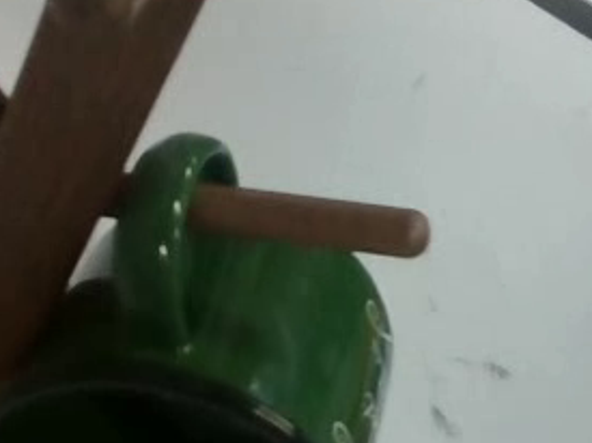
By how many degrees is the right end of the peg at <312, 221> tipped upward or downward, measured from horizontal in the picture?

Downward by 7°

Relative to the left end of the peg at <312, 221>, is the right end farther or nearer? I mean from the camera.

Nearer

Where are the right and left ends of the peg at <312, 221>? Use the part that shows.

<430, 236> and <194, 206>

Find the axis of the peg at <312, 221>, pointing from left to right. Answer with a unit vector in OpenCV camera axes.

(0.96, 0.12, -0.25)

